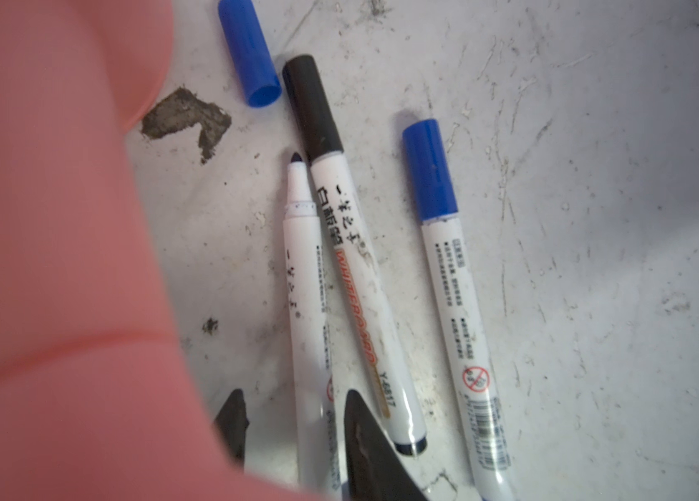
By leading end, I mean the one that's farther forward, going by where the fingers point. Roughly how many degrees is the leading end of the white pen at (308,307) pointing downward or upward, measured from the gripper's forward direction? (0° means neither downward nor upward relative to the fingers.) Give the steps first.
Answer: Ends: upper (296,152); lower (322,499)
Axis, lower to upper (right, down, forward): [-0.08, -1.00, -0.03]
Fingers: [-0.17, -0.46, 0.87]
Result: 63 degrees up
